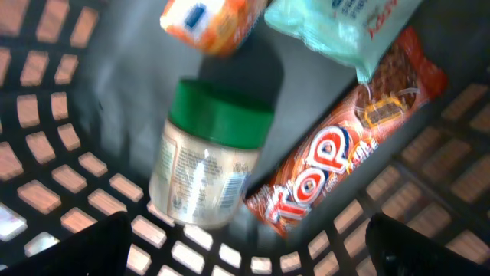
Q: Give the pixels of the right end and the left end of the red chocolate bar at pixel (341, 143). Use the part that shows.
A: (440, 46) and (261, 221)
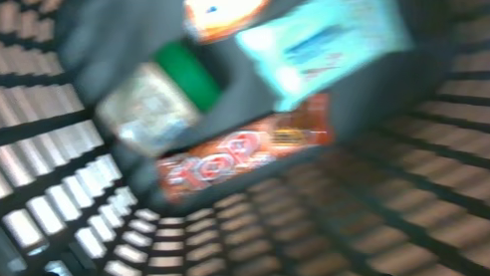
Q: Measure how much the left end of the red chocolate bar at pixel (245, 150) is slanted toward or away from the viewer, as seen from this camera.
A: toward the viewer by 7 degrees
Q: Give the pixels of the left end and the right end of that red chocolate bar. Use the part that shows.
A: (161, 183) and (334, 115)
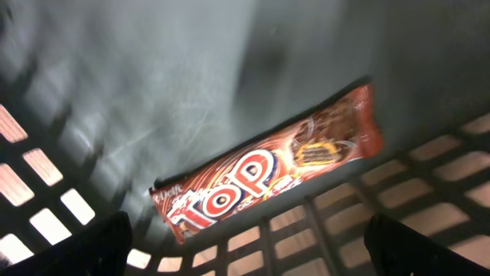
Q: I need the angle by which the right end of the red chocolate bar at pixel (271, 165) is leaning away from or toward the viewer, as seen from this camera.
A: toward the viewer by 5 degrees
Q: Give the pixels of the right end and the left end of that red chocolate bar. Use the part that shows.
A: (384, 109) and (161, 218)
